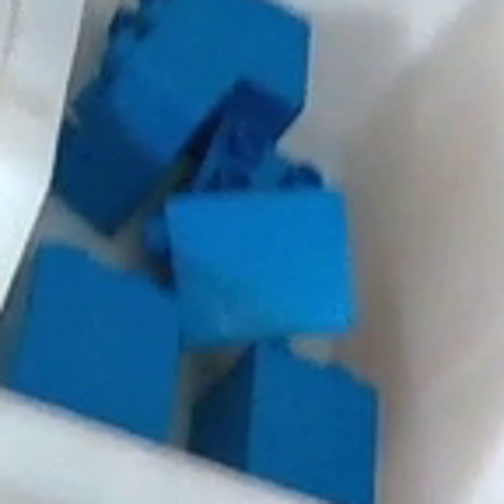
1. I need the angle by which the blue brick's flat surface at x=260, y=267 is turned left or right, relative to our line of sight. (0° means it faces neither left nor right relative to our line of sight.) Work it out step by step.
Normal (right, down, forward): [0.13, -0.07, -0.99]
Result: 8° right
